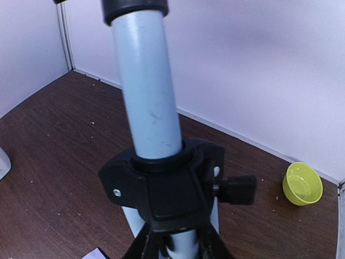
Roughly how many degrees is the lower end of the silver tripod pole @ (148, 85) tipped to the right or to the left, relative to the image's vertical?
To the right by 9°.
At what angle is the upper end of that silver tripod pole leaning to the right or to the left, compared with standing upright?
To the left by 10°.
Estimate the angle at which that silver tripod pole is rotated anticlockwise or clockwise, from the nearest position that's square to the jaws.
Anticlockwise by 6°.
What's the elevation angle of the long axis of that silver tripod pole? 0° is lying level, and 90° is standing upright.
61°.
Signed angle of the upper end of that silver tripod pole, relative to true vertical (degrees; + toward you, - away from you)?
-28
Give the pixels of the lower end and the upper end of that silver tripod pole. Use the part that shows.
(161, 158) and (137, 11)
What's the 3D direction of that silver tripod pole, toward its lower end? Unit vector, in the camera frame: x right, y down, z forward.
x=0.14, y=0.94, z=0.32
